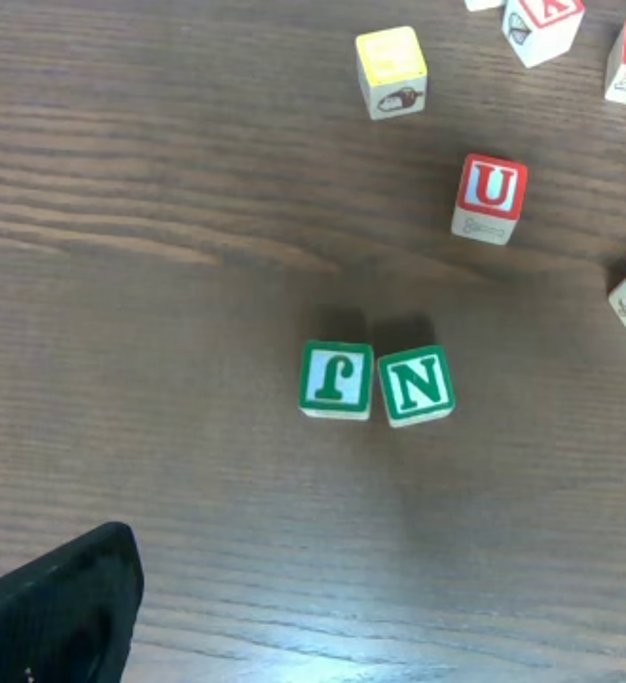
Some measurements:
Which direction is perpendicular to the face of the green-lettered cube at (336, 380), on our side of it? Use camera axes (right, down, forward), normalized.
[-0.13, -0.22, -0.97]

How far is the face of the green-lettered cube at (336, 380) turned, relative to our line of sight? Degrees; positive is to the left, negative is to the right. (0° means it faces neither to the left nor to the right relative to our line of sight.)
5

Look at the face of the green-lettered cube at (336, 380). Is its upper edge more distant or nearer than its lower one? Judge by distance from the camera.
more distant

